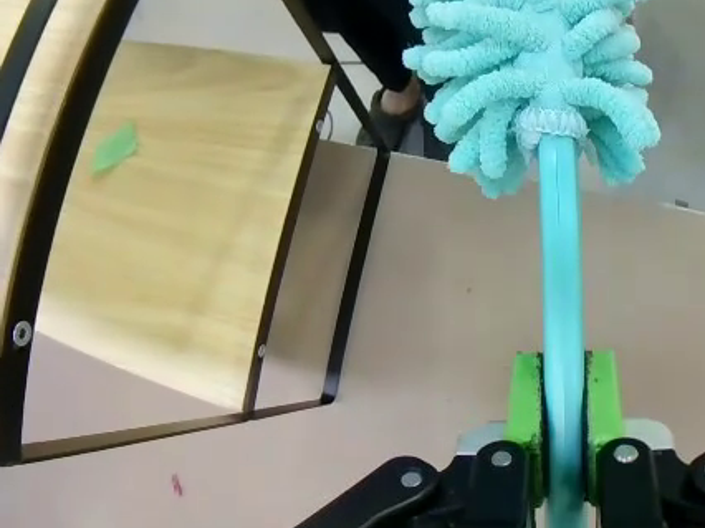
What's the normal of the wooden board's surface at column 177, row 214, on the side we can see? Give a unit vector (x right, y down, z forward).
x=-0.26, y=-0.14, z=-0.96
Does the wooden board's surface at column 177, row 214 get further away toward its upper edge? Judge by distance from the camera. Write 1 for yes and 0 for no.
1
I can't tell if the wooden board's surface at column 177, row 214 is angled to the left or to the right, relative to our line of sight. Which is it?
left
